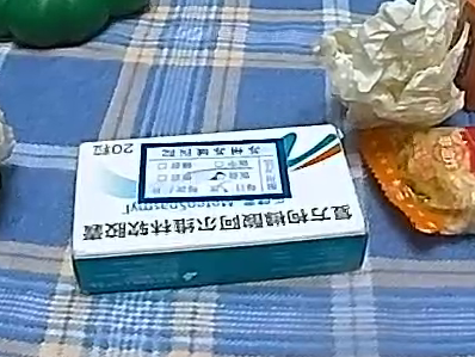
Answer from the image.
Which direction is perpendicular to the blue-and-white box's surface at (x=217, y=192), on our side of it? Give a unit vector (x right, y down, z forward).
(0.00, -0.70, -0.71)
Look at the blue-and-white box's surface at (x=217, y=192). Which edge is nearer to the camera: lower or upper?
lower
